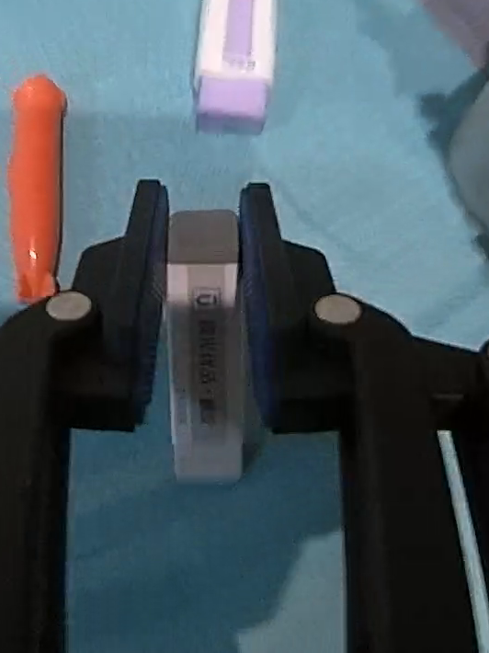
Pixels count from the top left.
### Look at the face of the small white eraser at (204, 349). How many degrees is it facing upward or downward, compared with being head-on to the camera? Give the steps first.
Normal (right, down, forward): [0.01, 0.17, -0.98]
Result: down by 12°

